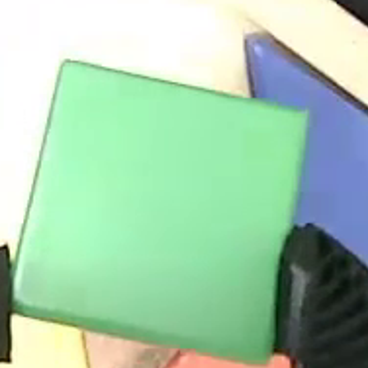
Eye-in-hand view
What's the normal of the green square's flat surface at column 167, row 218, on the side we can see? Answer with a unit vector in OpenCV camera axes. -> [0.10, -0.17, -0.98]
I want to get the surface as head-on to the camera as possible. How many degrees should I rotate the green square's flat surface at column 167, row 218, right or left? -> turn it left by 5°
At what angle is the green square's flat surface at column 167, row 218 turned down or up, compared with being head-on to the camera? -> up by 8°
